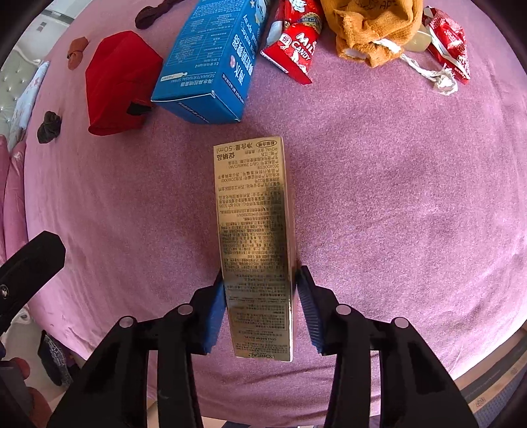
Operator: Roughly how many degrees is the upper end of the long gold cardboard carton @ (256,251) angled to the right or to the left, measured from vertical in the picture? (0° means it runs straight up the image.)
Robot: 4 degrees left.
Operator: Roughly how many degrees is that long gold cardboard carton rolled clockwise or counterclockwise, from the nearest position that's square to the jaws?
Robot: 3 degrees CCW.
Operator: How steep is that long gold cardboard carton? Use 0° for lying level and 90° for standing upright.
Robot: 2 degrees.
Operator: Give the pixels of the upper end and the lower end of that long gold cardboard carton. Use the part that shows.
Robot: (249,137) and (264,364)
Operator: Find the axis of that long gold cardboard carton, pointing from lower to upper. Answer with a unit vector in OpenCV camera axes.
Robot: [-0.06, -1.00, -0.02]
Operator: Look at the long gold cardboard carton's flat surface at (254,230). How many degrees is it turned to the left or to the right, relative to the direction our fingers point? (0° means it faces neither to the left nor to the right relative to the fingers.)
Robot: 14 degrees left.
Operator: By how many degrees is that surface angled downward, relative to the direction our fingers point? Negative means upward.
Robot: -11
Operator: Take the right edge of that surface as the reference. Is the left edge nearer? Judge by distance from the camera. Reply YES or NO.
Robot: NO
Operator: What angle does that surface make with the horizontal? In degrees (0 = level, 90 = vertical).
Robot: 2 degrees.
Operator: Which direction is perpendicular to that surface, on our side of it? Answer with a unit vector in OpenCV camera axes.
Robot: [-0.22, 0.04, -0.97]
